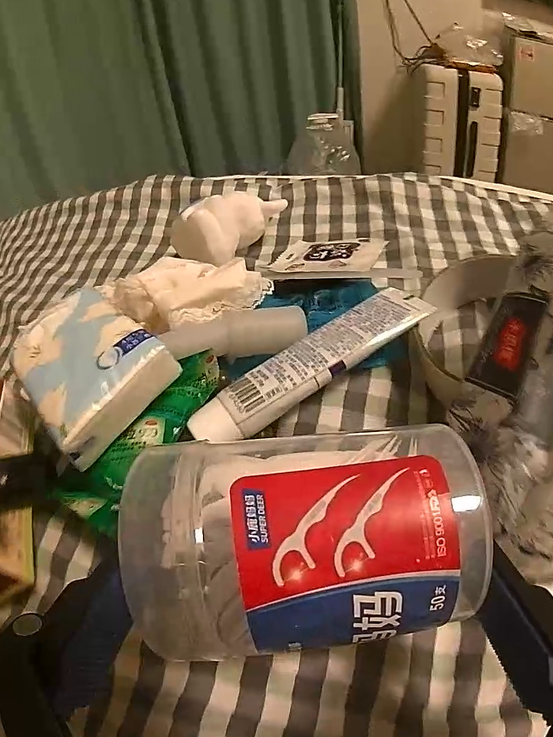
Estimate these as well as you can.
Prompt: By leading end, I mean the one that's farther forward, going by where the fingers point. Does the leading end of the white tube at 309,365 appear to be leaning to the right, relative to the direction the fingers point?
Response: yes

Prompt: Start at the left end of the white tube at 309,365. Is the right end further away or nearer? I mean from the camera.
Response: further away

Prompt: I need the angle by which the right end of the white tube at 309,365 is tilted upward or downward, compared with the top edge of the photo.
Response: upward by 34°

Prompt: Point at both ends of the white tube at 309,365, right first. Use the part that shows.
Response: 423,290 and 196,442

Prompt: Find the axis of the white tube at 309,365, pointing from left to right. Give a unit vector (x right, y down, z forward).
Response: [0.80, -0.53, 0.27]

